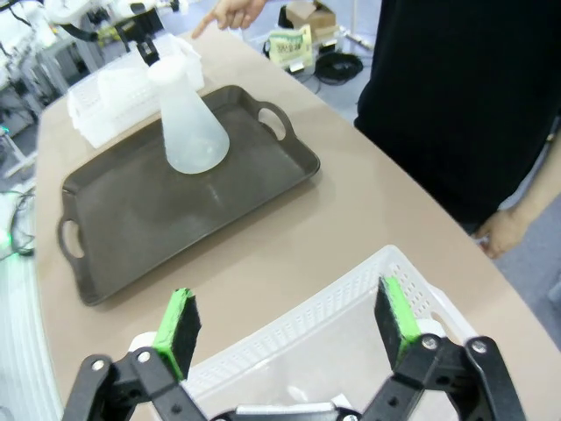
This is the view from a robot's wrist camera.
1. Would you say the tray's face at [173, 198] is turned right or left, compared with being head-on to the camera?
left
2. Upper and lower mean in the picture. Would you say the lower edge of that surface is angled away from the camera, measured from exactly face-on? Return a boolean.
false
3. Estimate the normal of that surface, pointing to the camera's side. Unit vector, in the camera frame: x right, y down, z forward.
x=-0.12, y=-0.54, z=-0.83
